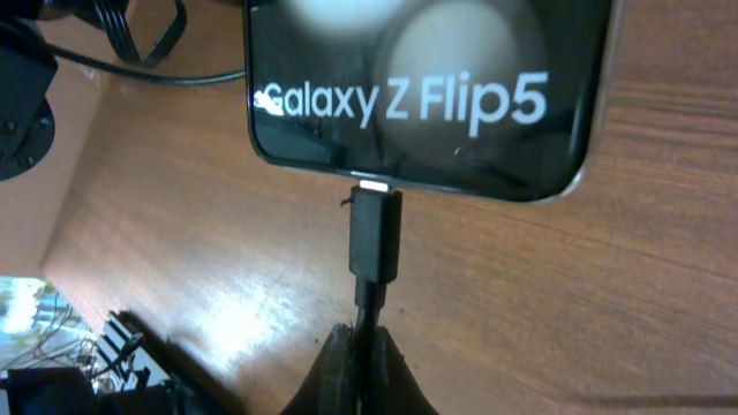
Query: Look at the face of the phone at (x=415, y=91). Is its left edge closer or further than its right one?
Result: Further.
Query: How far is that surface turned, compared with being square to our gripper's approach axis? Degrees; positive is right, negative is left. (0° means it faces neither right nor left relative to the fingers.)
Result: -34
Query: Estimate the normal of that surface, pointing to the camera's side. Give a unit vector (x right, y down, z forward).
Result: (-0.55, 0.17, -0.81)
